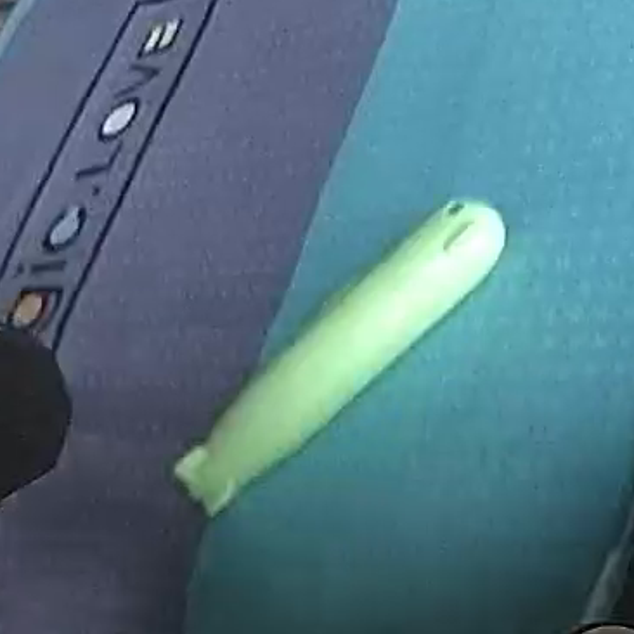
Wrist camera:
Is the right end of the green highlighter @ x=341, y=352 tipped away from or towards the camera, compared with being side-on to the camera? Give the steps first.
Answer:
Ends: right x=496, y=213; left x=192, y=495
Axis, left to right (right, down, forward): (0.74, -0.66, -0.14)
Result: Towards the camera
